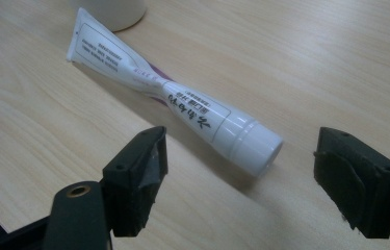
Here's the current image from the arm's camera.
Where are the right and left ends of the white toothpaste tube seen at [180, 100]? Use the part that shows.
[273, 159] and [67, 29]

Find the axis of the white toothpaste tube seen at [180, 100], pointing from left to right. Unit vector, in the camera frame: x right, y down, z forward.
(0.76, 0.50, -0.42)

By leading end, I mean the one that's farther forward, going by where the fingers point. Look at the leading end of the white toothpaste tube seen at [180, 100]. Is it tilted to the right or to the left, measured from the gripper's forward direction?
to the left

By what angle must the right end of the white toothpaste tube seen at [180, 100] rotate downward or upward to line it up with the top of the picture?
turn it upward by 32 deg

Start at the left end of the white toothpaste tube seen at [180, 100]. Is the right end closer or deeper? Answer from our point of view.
closer

